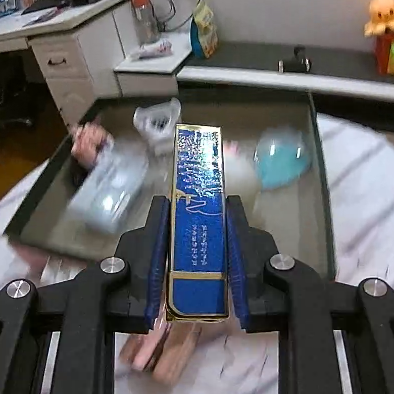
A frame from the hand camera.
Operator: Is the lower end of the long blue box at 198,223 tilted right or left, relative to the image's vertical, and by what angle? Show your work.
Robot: Ends: lower 196,321; upper 199,124
Result: 1° left
